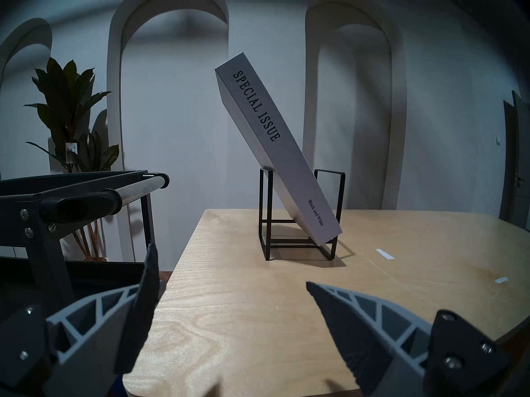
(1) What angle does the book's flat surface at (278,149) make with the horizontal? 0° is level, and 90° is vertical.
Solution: 89 degrees
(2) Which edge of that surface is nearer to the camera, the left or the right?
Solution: left
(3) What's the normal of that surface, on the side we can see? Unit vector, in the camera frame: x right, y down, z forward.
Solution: (0.10, 0.21, -0.97)
